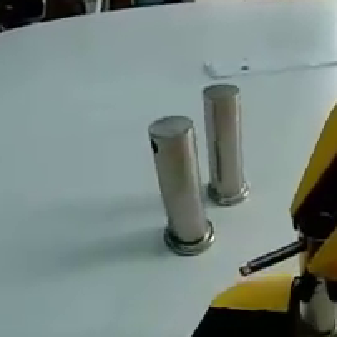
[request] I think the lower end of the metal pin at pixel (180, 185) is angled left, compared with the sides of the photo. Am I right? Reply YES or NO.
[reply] NO
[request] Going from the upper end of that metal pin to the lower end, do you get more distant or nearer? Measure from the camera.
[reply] more distant
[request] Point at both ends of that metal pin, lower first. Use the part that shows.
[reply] (193, 254) and (171, 116)
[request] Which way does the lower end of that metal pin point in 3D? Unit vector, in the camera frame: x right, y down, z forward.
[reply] x=0.13, y=0.84, z=0.53
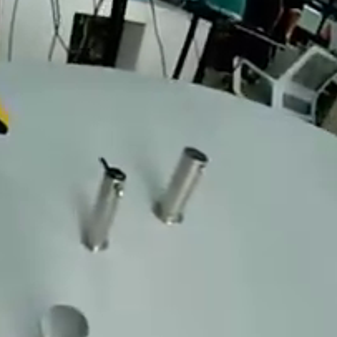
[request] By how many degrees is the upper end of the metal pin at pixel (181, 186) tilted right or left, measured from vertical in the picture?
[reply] 26 degrees right
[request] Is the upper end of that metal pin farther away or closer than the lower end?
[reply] closer
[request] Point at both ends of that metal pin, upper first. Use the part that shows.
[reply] (198, 150) and (163, 222)
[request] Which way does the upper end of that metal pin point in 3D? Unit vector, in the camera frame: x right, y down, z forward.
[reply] x=0.36, y=-0.80, z=-0.47
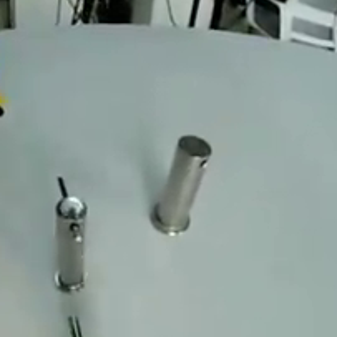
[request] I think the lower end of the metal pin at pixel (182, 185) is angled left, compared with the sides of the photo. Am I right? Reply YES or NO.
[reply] YES
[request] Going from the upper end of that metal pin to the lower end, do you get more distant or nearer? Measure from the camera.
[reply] more distant
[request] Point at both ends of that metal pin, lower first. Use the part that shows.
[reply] (165, 234) and (198, 137)
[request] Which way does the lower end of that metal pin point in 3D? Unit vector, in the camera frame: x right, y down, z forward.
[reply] x=-0.22, y=0.75, z=0.62
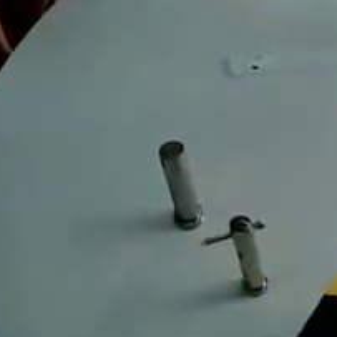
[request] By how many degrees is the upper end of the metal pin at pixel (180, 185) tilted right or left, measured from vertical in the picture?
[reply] 16 degrees left
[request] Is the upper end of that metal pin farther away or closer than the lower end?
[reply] closer
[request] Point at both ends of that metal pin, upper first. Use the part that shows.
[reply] (169, 141) and (193, 228)
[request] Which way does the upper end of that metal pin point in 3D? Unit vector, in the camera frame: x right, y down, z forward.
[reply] x=-0.21, y=-0.77, z=-0.60
